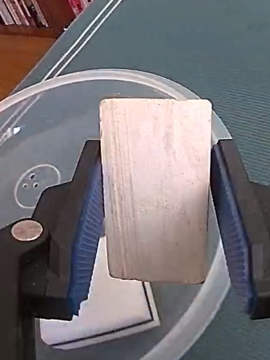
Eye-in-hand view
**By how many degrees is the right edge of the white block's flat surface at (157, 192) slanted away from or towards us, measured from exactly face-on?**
7 deg towards

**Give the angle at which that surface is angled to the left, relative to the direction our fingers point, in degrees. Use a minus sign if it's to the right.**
8

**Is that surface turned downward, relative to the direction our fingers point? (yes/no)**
no

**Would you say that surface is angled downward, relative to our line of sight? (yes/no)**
yes

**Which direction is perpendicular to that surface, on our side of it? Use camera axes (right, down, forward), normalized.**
(-0.17, 0.31, -0.93)

